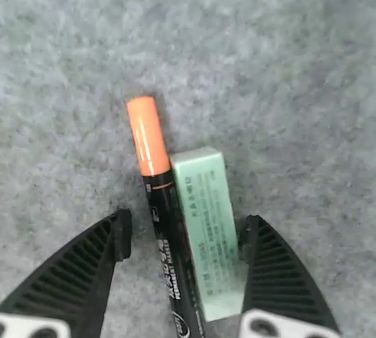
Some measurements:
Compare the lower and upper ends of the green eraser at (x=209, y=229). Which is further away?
Lower
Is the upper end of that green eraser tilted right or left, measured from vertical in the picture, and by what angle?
11 degrees left
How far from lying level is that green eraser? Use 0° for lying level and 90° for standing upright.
0 degrees
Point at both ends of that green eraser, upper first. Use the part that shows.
(x=194, y=149) and (x=226, y=319)
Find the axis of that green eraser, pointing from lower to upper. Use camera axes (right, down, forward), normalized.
x=-0.18, y=-0.96, z=-0.22
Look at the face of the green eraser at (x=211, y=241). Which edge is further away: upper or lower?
Lower
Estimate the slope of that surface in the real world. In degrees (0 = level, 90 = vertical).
3 degrees
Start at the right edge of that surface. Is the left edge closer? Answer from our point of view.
Yes
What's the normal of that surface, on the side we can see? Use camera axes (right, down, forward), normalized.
x=0.17, y=0.18, z=-0.97
